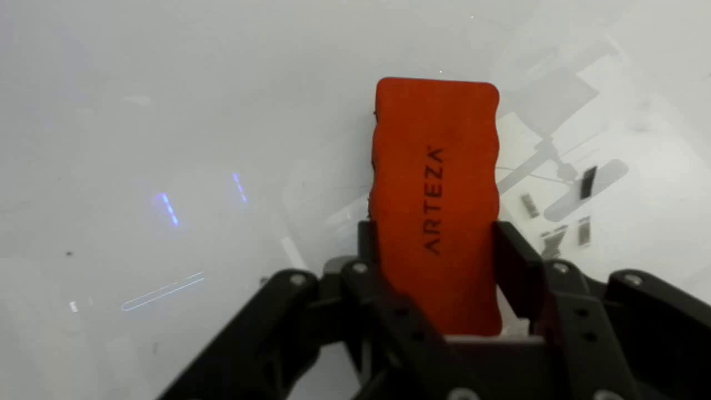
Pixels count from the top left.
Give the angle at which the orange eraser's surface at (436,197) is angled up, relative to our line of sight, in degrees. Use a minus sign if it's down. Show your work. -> Normal (right, down, forward): x=0.03, y=-0.20, z=-0.98
Result: 12
